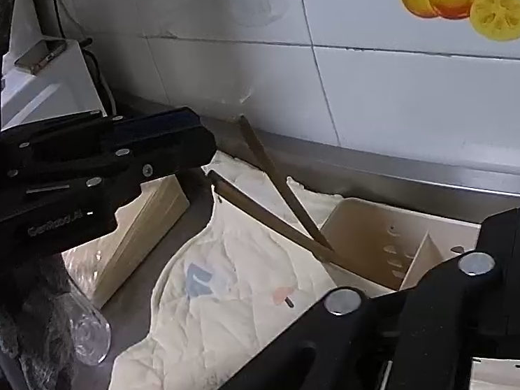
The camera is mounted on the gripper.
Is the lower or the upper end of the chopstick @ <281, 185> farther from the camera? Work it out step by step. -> Ends: lower <329, 251>; upper <239, 117>
Axis, upper to lower (right, down, forward): [0.51, 0.68, 0.52]
Result: lower
